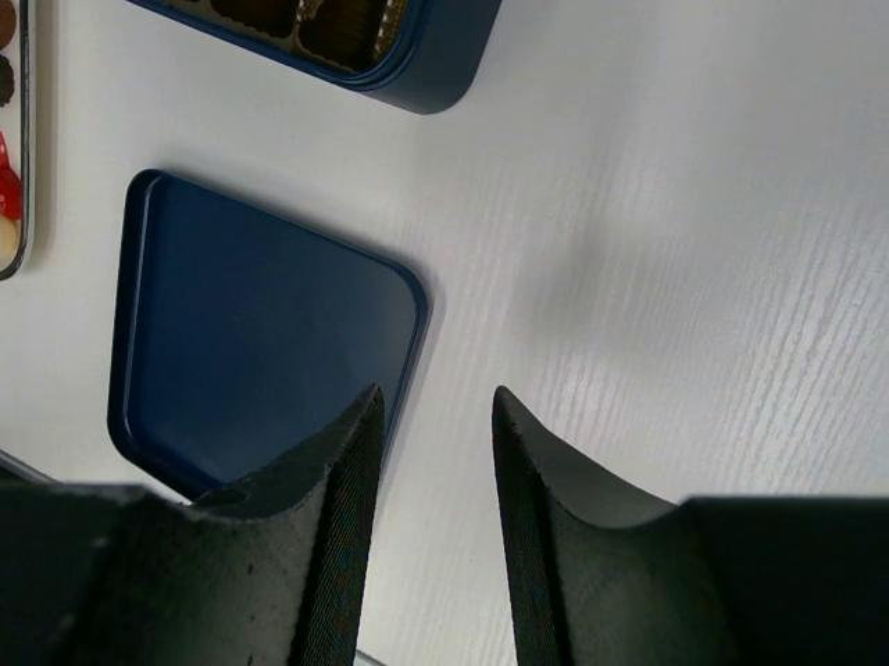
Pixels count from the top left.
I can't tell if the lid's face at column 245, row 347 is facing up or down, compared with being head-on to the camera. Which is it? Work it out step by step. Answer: Normal (right, down, forward): (-0.39, 0.21, -0.89)
Result: Down.
